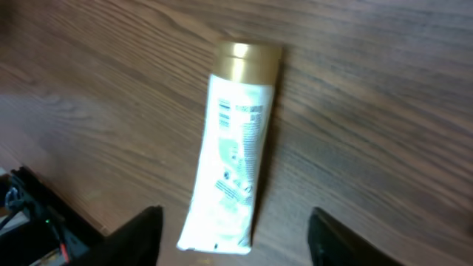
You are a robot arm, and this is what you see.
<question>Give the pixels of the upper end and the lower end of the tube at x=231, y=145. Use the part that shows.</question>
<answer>x=249, y=41 and x=213, y=254</answer>
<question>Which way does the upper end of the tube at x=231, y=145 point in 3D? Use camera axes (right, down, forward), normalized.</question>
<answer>[0.16, -0.91, -0.37]</answer>
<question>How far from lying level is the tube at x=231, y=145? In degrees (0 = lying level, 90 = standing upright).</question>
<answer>0°</answer>
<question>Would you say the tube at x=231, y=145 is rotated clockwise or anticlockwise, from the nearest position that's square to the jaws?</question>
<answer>clockwise</answer>
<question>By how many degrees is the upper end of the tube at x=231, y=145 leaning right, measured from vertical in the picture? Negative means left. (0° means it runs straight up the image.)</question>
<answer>10</answer>
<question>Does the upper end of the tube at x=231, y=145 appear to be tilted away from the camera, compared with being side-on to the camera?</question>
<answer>no</answer>
